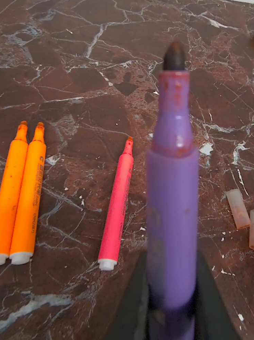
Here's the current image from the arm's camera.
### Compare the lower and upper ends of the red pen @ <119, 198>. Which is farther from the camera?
the upper end

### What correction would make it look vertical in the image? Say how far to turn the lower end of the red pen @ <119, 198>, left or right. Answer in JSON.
{"turn": "right", "degrees": 11}

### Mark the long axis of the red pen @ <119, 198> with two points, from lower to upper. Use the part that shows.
<105, 270> and <130, 136>

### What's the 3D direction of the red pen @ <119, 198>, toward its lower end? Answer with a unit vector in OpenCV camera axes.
[-0.15, 0.87, -0.46]

